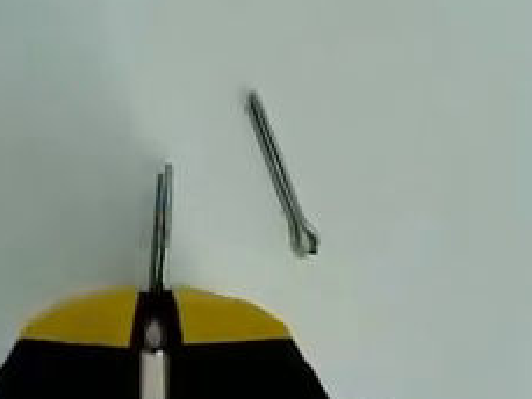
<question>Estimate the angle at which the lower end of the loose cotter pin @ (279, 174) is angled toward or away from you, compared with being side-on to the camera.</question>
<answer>Toward me by 5 deg</answer>
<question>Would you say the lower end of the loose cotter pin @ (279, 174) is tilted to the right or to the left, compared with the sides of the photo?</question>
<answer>To the right</answer>
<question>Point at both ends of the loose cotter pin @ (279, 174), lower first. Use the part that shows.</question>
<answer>(309, 257) and (247, 92)</answer>
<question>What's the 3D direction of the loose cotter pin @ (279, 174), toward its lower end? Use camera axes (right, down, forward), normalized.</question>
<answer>[0.35, 0.94, -0.05]</answer>
